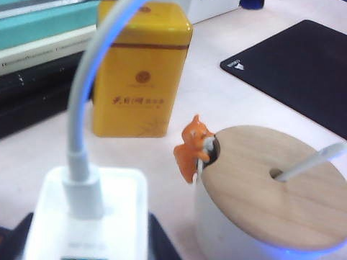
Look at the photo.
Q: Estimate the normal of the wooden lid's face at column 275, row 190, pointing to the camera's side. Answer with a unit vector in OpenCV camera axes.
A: x=0.18, y=-0.72, z=-0.67
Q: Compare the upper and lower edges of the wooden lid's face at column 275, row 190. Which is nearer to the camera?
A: lower
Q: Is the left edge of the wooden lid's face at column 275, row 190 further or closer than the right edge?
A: closer
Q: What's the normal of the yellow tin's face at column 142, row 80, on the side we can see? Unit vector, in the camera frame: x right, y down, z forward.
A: x=0.21, y=0.70, z=-0.68
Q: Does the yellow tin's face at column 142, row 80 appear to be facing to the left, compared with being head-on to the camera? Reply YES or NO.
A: NO
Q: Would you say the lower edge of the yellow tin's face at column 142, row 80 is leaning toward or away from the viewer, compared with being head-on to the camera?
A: away
